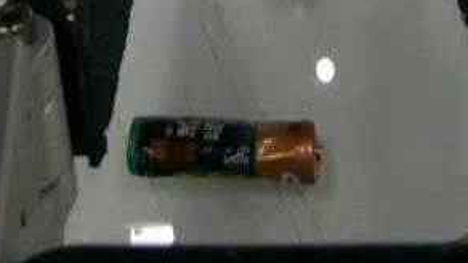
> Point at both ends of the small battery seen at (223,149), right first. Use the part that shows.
(319,152) and (127,145)
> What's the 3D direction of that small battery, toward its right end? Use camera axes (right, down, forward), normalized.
[0.98, 0.02, -0.19]
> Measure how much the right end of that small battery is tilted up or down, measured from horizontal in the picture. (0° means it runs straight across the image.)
2° down.
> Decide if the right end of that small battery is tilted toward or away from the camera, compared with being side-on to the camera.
Toward.
